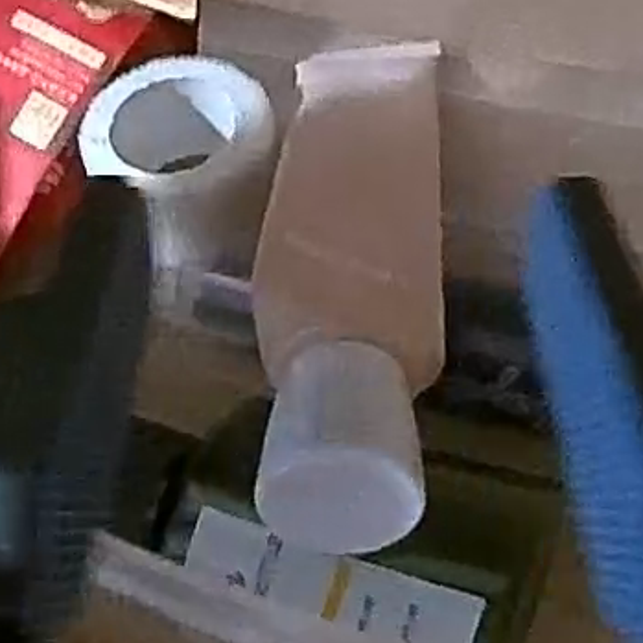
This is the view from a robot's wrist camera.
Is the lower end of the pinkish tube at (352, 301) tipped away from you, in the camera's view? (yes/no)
no
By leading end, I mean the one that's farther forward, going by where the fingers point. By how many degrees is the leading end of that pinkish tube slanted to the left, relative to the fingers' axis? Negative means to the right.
-2
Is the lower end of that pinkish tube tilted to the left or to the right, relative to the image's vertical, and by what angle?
to the left by 2 degrees
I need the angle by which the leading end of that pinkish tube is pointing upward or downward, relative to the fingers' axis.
upward by 1 degree
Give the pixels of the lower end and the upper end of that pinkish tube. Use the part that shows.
(343, 561) and (360, 39)
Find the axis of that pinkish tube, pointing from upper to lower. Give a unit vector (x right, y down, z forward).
x=-0.04, y=0.57, z=-0.82
